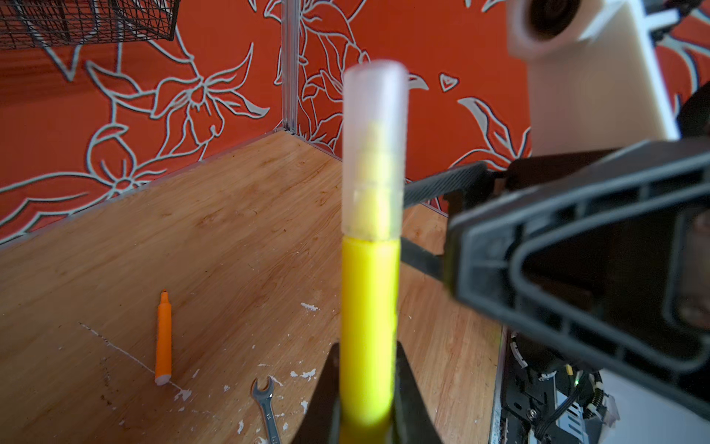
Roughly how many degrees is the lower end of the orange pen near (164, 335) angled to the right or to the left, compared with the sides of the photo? 1 degree to the left
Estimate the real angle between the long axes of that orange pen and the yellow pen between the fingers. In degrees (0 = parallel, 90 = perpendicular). 56 degrees
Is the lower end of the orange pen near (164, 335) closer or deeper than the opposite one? closer
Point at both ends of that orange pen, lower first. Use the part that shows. (163, 384) and (165, 290)
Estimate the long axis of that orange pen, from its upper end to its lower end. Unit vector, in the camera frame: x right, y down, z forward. [0.44, 0.68, -0.59]
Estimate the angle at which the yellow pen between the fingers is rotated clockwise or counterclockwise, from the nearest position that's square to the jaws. 1 degree clockwise
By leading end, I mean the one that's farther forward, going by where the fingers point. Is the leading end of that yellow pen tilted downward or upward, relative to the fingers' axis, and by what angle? 72 degrees upward
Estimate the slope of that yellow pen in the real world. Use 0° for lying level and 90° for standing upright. 55 degrees
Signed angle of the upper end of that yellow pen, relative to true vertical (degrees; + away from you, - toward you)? 30
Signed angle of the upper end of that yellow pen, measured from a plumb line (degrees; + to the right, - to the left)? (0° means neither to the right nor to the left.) -21
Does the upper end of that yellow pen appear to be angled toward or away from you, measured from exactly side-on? toward me
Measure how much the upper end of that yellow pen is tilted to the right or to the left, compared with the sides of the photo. 1 degree to the right
